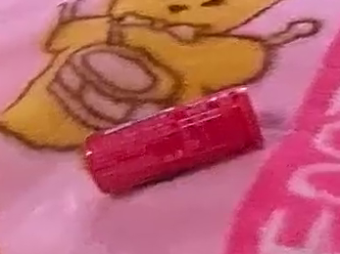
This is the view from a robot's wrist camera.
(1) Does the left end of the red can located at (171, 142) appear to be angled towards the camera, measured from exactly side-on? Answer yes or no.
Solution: no
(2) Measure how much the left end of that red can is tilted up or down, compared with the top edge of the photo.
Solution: down by 18°
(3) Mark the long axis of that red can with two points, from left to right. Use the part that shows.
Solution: (87, 171) and (256, 115)
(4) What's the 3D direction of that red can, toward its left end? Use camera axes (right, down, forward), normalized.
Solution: [-0.95, 0.29, 0.13]
